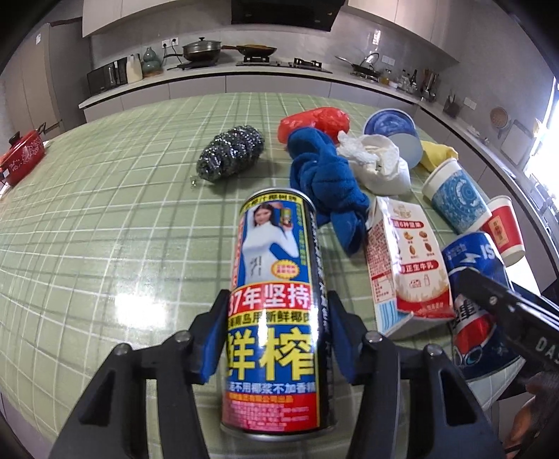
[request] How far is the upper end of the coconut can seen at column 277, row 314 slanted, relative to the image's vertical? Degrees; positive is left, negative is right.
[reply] 1
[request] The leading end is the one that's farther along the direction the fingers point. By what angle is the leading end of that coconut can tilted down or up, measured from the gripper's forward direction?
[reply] up by 42 degrees
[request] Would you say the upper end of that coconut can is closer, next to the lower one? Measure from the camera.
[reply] no
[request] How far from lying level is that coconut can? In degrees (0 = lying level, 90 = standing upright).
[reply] 6 degrees
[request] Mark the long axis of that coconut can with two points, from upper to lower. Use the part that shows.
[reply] column 274, row 188 and column 280, row 437
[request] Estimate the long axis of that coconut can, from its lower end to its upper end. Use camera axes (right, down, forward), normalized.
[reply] (-0.03, -0.81, 0.58)
